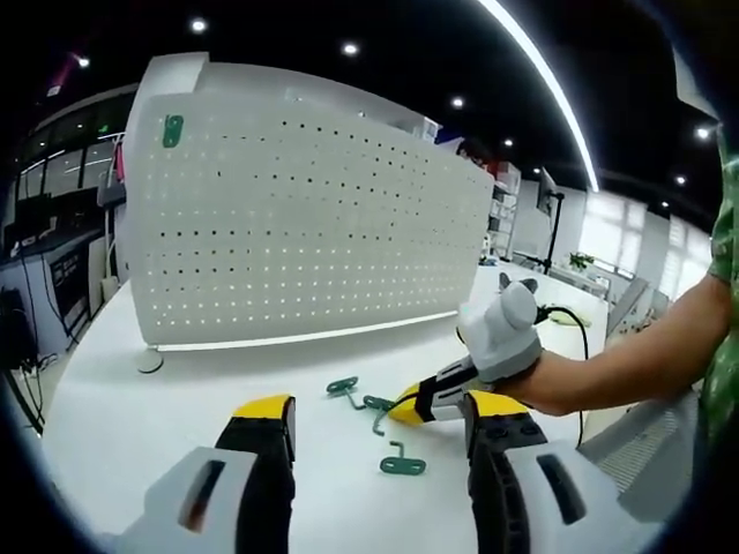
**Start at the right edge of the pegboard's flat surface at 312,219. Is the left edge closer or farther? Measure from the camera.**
closer

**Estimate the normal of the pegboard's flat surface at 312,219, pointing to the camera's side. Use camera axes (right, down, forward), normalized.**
(0.50, 0.32, -0.80)

